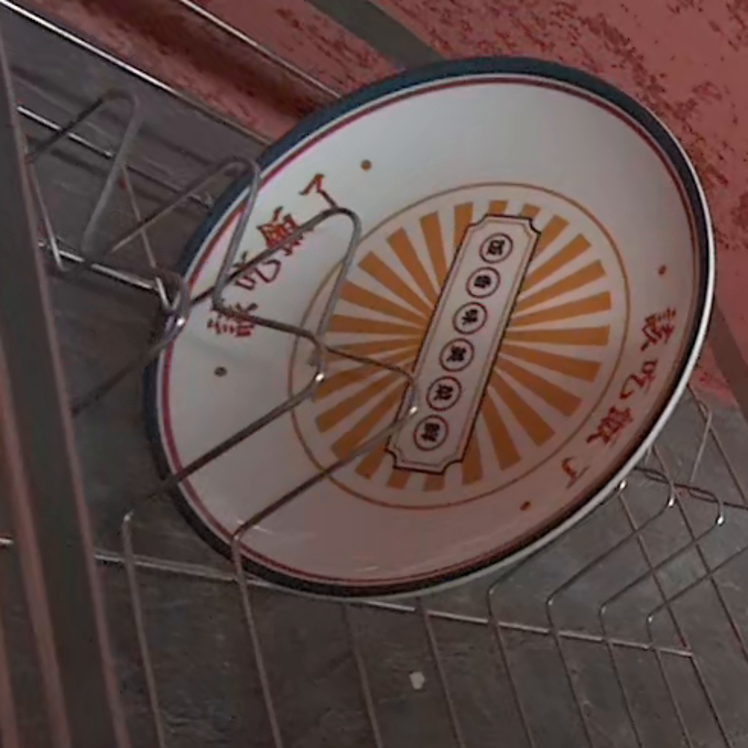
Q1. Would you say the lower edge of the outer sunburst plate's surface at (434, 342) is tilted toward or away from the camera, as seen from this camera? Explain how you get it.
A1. Normal (right, down, forward): x=-0.50, y=-0.49, z=-0.72
Result: toward the camera

